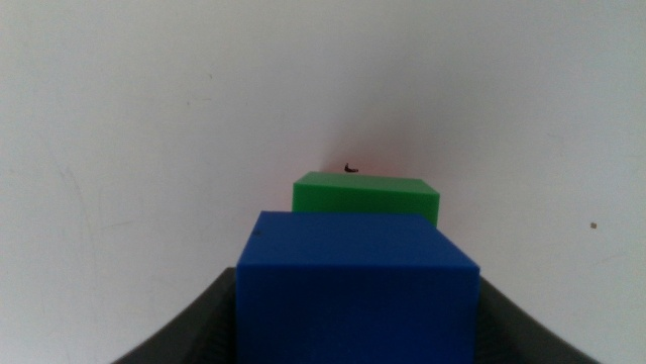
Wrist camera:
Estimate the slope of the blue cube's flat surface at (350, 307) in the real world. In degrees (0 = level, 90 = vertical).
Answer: 5 degrees.
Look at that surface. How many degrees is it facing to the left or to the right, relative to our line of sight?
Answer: 6 degrees to the right.
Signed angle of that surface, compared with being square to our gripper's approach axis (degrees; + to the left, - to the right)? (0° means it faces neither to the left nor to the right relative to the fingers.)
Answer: -2
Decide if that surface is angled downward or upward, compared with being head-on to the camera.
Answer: Downward.
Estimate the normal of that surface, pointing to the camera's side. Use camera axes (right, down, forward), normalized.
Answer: x=0.03, y=0.12, z=-0.99
